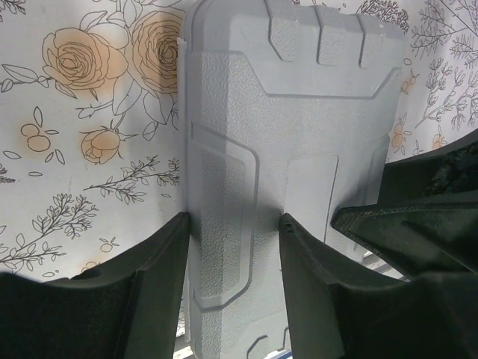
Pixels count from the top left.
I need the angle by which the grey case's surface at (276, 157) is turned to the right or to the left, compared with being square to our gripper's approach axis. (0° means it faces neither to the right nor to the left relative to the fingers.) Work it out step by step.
Normal (right, down, forward): (0.44, 0.30, -0.85)
Fingers: (0.00, -0.76, 0.65)
Result: 29 degrees to the right
